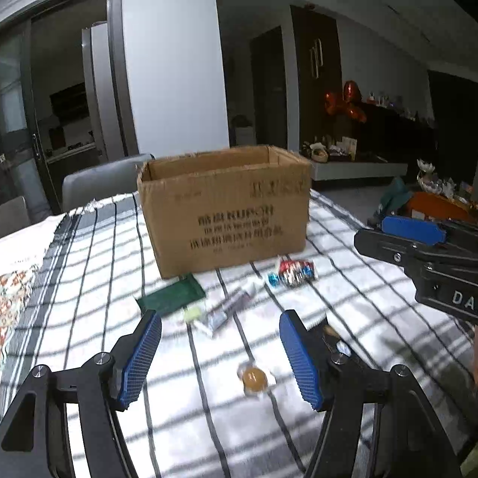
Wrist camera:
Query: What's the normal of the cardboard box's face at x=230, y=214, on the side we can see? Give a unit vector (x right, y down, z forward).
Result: [0.27, 0.53, -0.80]
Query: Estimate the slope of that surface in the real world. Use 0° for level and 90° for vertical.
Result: 89 degrees
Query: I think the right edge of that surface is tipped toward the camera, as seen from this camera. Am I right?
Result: No
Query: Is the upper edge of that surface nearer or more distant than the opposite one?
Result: Nearer
